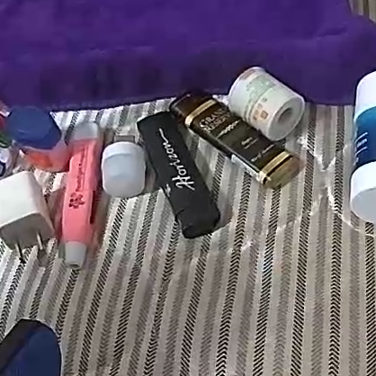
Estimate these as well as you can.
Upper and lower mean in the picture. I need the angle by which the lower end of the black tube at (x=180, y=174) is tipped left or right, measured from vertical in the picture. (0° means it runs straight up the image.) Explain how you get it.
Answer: Ends: lower (x=206, y=235); upper (x=154, y=112)
Result: Right by 23°.
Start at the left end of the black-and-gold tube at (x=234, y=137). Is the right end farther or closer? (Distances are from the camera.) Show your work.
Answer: Ends: right (x=292, y=179); left (x=176, y=96)
Axis, left to right (right, down, forward): (0.68, 0.55, -0.49)
Result: Closer.
